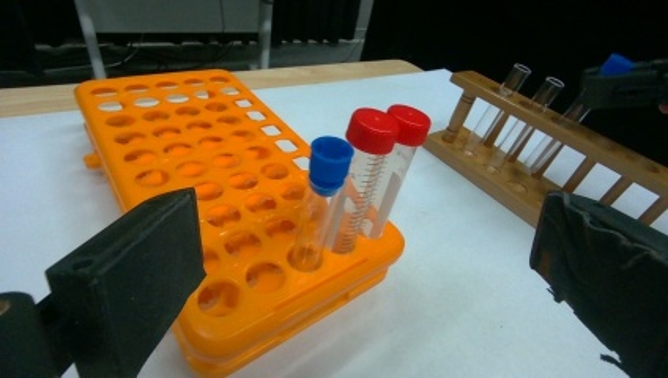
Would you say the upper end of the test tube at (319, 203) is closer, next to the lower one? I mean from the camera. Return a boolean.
true

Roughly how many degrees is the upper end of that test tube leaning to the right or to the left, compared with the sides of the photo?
15° to the right

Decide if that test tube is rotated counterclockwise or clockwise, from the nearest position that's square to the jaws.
clockwise

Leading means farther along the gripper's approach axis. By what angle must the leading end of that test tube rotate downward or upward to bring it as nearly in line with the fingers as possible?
turn it 64° upward

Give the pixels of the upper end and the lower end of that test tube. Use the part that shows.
(336, 137) and (301, 270)

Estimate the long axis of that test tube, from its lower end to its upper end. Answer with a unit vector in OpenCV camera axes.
[0.21, -0.71, -0.67]

